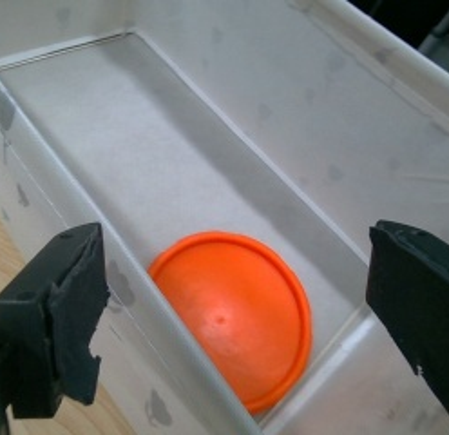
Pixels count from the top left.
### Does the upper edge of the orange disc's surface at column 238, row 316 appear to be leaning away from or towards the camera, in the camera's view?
away

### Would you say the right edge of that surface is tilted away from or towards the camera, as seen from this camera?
away

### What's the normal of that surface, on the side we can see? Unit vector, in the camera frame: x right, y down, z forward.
(0.22, -0.49, -0.85)

